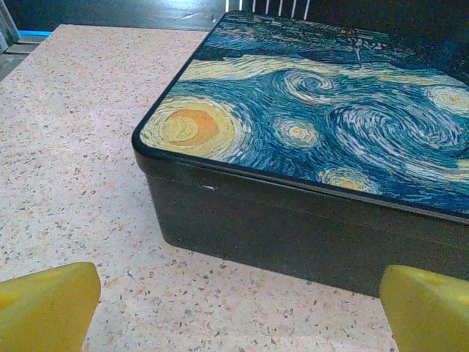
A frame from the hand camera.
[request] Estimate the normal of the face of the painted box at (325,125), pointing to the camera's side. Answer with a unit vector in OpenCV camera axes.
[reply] [0.05, -0.66, -0.75]
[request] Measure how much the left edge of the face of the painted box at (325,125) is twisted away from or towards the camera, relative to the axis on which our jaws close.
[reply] towards by 4°
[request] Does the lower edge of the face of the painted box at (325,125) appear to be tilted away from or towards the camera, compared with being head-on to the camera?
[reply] towards
